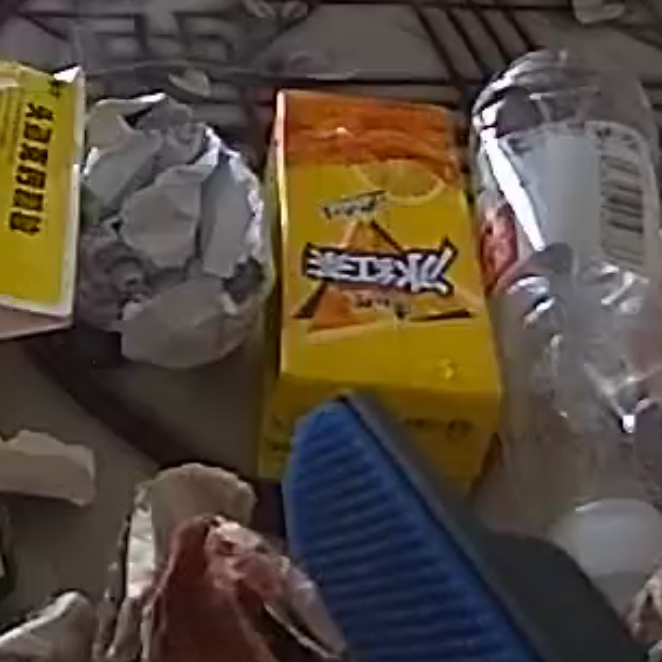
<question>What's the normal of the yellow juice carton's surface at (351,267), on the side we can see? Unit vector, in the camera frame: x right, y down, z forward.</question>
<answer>(0.18, -0.76, -0.62)</answer>
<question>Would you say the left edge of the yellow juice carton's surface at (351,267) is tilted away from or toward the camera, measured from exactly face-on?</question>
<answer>toward</answer>
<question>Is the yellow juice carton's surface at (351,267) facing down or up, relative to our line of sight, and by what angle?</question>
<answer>up by 54°</answer>
